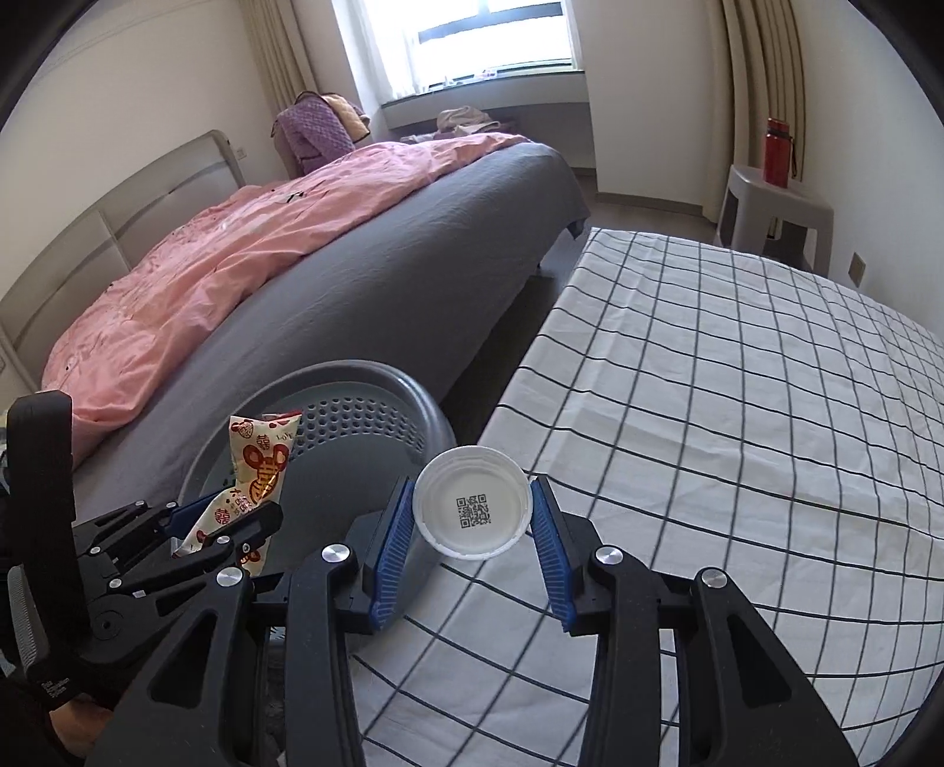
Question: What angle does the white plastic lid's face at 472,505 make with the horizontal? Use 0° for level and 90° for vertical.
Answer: 16°

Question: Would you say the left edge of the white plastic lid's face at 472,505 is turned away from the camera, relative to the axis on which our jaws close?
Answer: yep

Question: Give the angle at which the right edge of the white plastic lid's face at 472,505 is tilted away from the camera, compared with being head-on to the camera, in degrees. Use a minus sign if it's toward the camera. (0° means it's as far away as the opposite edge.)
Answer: -9

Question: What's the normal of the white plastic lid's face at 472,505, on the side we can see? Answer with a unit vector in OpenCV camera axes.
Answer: [-0.15, -0.44, -0.88]

